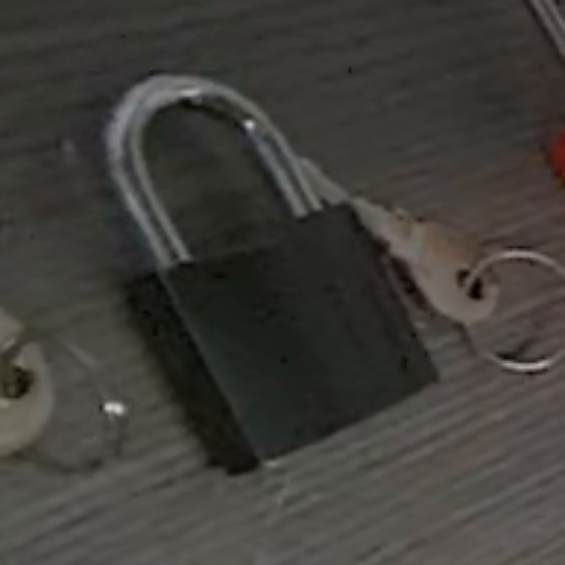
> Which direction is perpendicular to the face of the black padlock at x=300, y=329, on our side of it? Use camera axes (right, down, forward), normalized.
x=0.62, y=-0.24, z=-0.75
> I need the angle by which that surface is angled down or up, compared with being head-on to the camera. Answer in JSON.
{"direction": "up", "degrees": 17}
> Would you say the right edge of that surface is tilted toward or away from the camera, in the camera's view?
Away
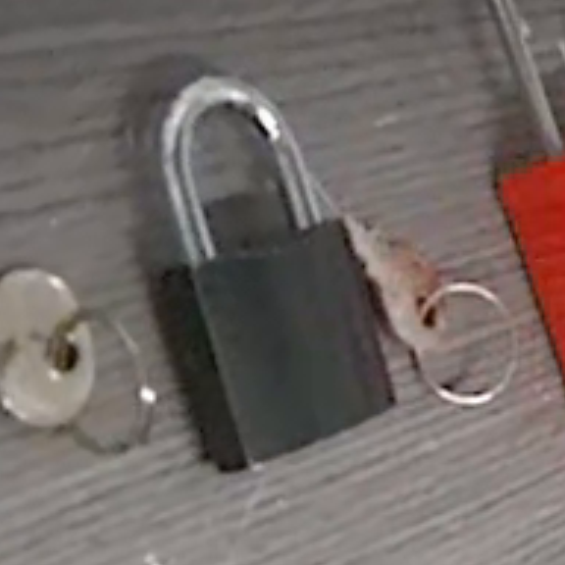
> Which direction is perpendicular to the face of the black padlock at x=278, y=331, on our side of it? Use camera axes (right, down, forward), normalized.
x=0.64, y=-0.20, z=-0.74
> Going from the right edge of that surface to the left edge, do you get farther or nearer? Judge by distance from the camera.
Nearer
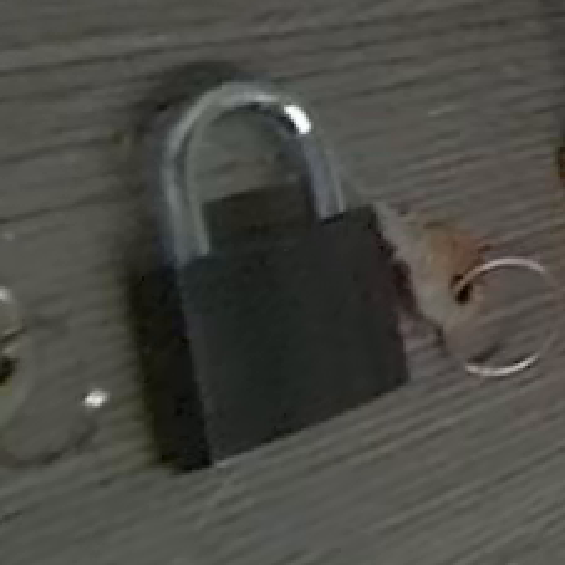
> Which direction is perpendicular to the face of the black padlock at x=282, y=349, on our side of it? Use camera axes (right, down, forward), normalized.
x=0.63, y=-0.16, z=-0.76
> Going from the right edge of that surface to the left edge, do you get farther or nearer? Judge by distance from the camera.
Nearer
